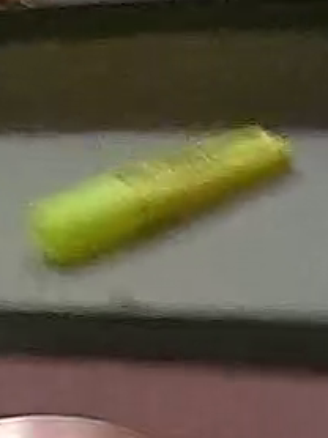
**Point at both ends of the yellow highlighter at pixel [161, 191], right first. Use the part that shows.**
[287, 142] and [36, 242]

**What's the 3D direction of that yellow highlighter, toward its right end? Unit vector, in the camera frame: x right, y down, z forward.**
(0.82, -0.34, 0.46)

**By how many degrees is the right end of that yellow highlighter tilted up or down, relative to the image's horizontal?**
Up by 22°

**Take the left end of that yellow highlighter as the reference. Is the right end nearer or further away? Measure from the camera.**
Further away

